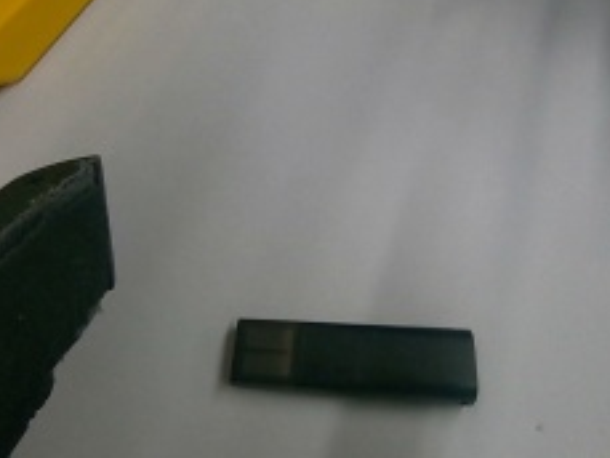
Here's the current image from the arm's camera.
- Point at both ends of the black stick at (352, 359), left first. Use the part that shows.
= (230, 352) and (477, 367)
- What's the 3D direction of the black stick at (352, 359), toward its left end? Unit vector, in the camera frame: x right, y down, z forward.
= x=-1.00, y=-0.07, z=0.01
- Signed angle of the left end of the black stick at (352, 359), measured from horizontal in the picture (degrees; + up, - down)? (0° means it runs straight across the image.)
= 3
